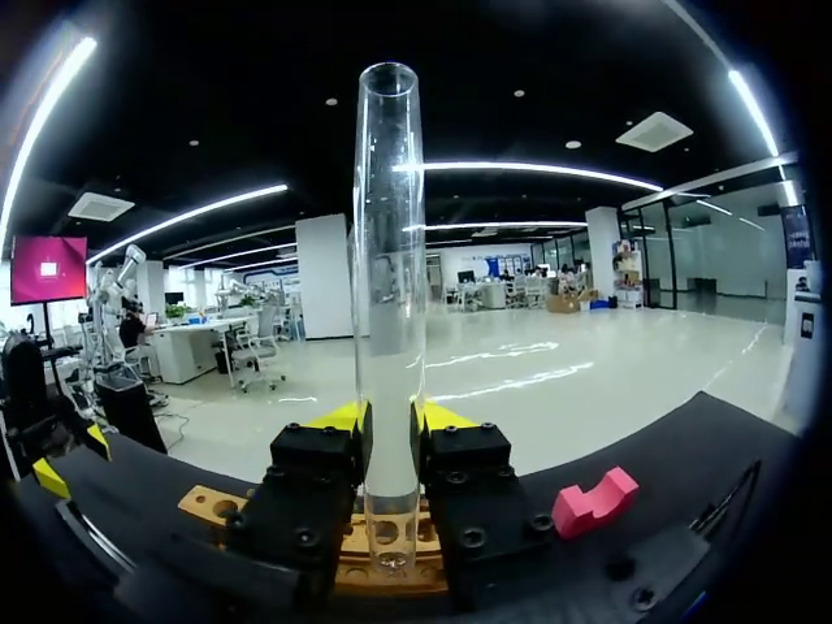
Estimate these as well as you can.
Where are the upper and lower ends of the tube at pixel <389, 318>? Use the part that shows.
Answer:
<390, 62> and <395, 572>
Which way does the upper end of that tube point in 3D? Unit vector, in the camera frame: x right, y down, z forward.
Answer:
[0.00, -1.00, -0.05]
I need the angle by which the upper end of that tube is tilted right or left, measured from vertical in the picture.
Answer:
1 degree left
